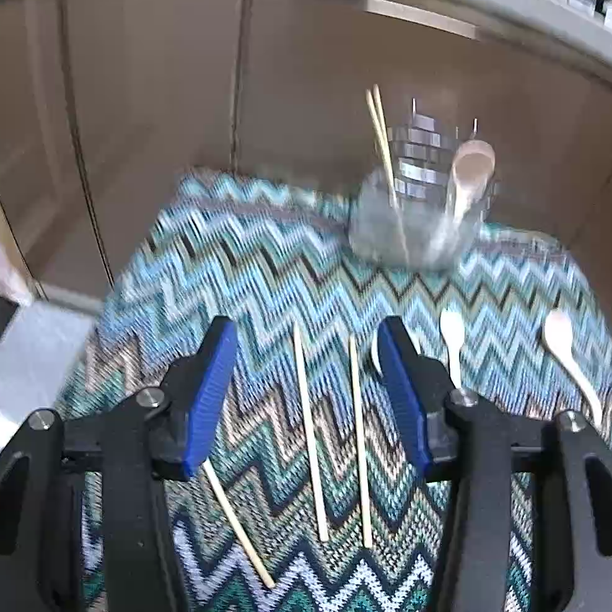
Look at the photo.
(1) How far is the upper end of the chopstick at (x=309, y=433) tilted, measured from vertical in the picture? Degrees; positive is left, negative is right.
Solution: 8
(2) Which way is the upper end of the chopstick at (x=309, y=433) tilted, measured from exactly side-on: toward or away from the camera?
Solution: away from the camera
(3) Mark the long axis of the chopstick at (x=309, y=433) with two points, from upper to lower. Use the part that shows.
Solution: (x=295, y=321) and (x=325, y=541)
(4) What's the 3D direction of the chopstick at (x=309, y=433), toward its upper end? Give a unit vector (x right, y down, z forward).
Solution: [-0.11, -0.80, 0.59]
